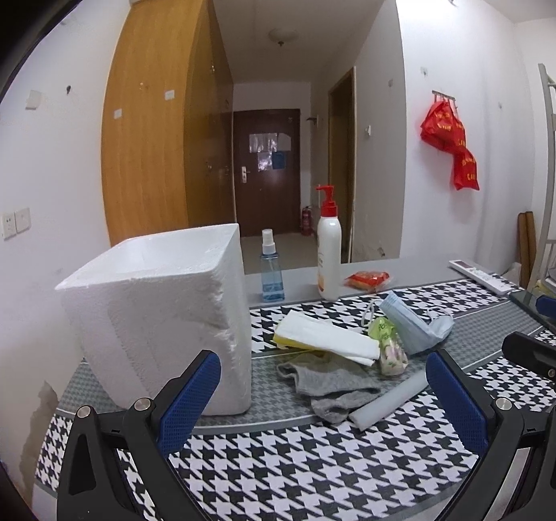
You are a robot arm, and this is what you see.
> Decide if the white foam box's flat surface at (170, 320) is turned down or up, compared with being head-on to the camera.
Down
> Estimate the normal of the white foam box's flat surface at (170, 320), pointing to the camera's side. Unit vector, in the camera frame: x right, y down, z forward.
(0.12, 0.31, -0.94)
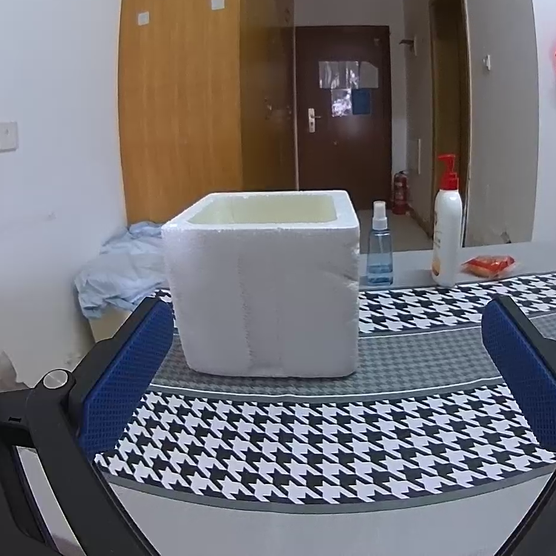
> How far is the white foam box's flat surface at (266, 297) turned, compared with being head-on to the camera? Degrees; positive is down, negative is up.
27
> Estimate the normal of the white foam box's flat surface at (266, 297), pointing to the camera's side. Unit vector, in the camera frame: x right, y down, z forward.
(-0.08, 0.40, -0.91)
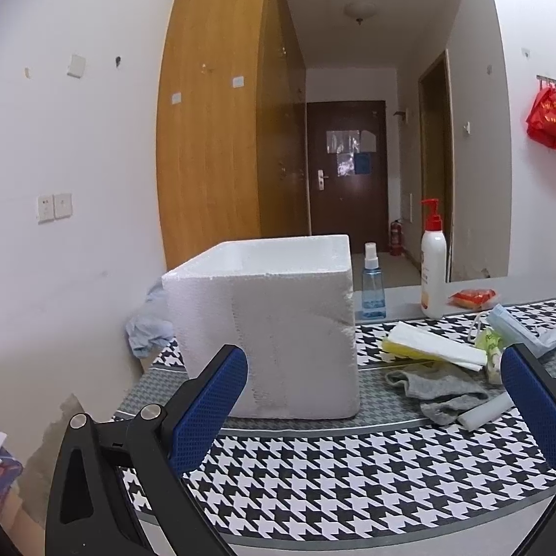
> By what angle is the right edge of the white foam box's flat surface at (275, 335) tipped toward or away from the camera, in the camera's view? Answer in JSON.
{"direction": "toward", "degrees": 9}
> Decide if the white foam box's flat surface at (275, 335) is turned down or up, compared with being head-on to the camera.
Down
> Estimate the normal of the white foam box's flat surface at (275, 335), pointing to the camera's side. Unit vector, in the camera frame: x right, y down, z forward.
(-0.14, 0.28, -0.95)
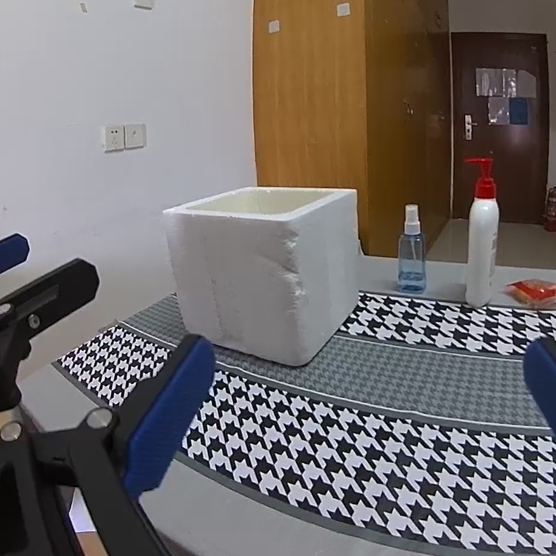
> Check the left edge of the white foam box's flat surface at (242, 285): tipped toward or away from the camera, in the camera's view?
Away
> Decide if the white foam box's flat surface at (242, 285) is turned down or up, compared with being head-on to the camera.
Down
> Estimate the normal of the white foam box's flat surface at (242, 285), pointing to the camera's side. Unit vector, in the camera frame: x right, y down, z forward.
(-0.50, 0.37, -0.78)
